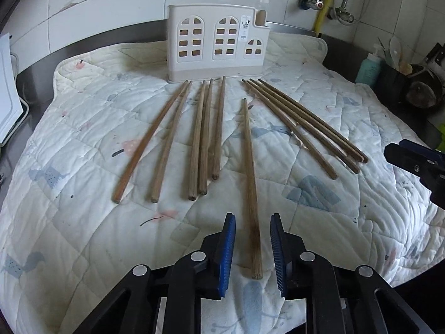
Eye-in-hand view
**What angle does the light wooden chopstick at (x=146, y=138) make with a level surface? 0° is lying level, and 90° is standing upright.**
1°

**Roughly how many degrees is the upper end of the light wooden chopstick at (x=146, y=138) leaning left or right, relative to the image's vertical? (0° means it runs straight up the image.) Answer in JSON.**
{"direction": "right", "degrees": 31}

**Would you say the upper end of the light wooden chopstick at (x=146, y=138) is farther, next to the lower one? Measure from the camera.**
yes

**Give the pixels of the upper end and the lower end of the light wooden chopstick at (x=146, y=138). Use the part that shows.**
(x=187, y=80) and (x=114, y=202)

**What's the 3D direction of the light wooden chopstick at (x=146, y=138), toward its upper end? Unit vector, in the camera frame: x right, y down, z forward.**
x=0.11, y=-0.72, z=0.68

